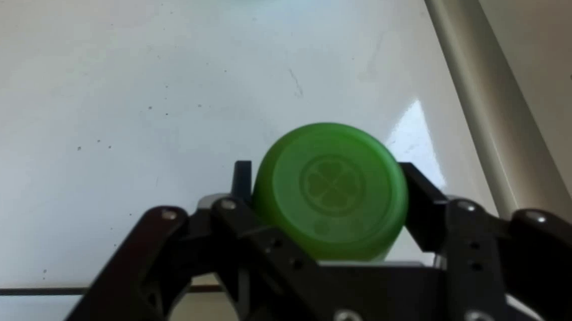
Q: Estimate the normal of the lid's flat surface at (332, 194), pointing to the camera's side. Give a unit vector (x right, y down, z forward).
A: x=0.05, y=-0.42, z=-0.90
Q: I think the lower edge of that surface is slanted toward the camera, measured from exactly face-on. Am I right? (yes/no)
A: Yes.
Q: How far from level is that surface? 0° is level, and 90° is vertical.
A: 1°.
